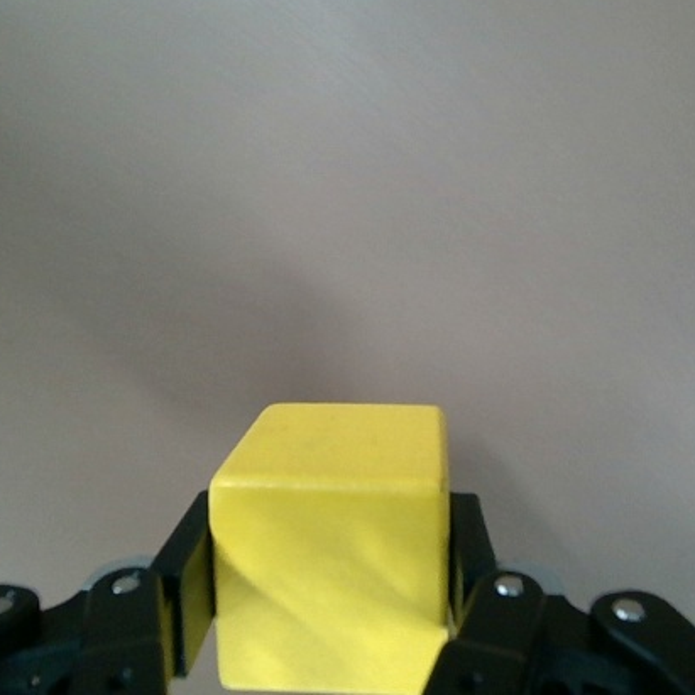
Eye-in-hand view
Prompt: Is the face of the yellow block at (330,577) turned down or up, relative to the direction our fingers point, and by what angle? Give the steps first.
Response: Normal (right, down, forward): x=-0.11, y=0.21, z=-0.97
Fingers: x=0.05, y=-0.20, z=0.98
Result: 1° down

